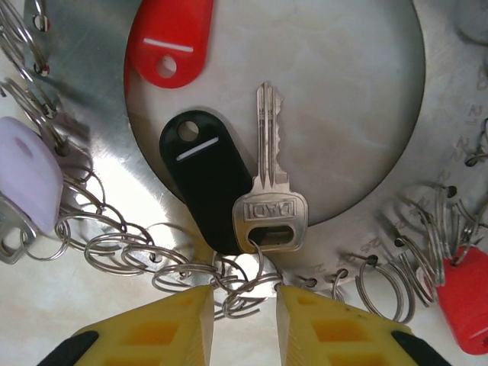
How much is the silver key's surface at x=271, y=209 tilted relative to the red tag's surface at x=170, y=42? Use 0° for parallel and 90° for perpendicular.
15°
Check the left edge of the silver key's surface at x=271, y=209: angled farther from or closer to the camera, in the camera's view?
closer to the camera
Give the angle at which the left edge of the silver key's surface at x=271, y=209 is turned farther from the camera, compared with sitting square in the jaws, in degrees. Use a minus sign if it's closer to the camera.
-6
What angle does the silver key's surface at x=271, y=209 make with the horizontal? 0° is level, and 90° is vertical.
13°
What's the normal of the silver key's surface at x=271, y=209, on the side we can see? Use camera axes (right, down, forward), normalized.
[0.10, 0.07, -0.99]
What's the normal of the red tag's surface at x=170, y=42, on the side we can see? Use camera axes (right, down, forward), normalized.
[-0.05, 0.26, -0.96]
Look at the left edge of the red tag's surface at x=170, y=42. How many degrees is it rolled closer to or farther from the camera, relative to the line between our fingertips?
3° farther from the camera
